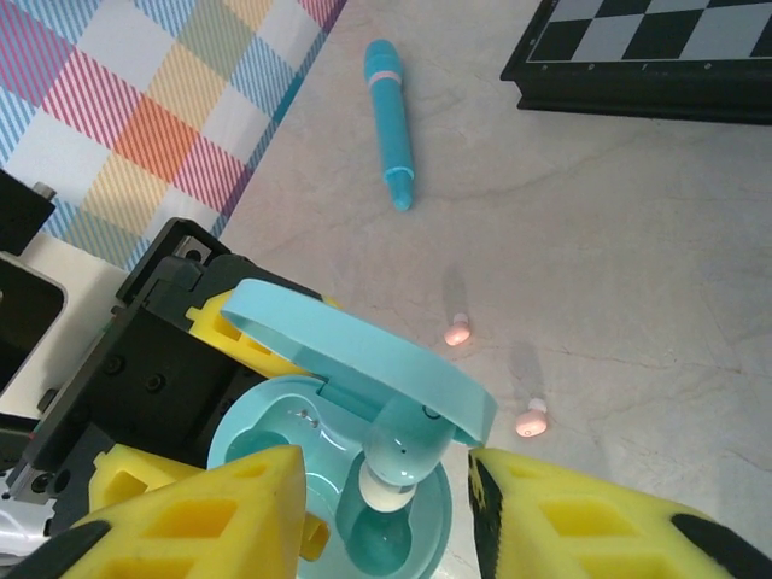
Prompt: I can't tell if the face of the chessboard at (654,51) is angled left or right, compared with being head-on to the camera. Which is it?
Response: left

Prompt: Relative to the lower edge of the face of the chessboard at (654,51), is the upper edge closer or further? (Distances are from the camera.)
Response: further

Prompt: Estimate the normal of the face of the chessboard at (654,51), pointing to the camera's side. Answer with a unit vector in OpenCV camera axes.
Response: [-0.59, -0.36, -0.73]

